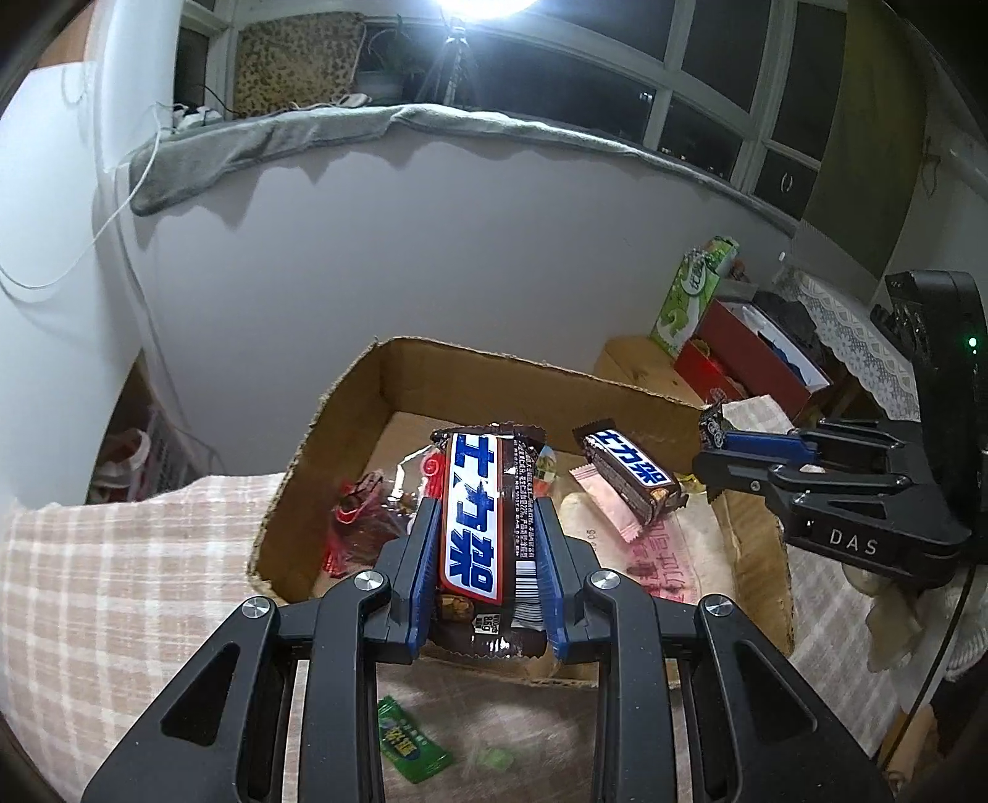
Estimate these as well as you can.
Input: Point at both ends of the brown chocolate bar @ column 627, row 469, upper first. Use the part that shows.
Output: column 581, row 422 and column 672, row 517
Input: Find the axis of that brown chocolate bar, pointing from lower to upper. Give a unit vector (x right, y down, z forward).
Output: (-0.44, -0.55, 0.71)
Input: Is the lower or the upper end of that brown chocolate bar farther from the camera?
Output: upper
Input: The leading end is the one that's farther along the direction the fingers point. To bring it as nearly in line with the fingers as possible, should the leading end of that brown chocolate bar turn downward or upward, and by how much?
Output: turn it 23° down
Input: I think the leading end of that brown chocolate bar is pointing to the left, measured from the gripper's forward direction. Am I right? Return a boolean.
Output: true
